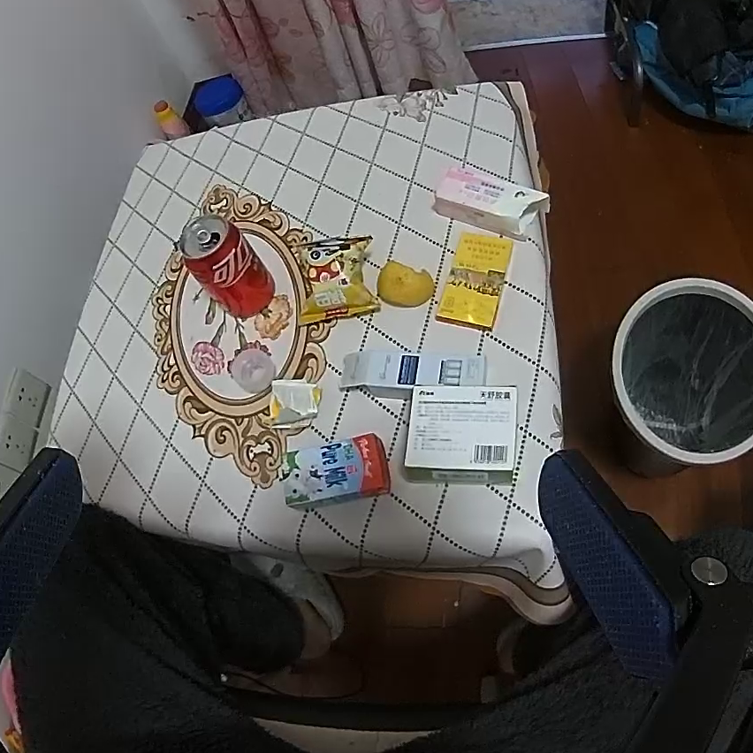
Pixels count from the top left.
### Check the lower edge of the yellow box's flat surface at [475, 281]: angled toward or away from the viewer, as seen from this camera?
toward the viewer

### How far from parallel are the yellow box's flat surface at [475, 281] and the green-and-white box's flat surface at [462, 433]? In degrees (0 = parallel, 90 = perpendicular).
1 deg

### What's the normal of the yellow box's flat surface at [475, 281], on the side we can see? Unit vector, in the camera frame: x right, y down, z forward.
[-0.20, -0.37, -0.90]

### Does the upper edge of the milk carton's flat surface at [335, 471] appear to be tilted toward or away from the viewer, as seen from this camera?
away from the viewer

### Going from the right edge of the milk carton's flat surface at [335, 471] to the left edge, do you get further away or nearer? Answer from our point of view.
further away

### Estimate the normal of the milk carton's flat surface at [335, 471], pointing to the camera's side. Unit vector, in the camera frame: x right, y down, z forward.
[-0.18, -0.37, -0.91]

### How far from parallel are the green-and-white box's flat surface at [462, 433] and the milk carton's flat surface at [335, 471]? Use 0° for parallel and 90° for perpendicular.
2 deg

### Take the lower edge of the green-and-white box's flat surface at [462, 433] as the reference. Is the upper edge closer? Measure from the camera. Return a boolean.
false

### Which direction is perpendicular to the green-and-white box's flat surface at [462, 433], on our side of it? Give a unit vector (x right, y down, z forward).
[-0.22, -0.37, -0.90]

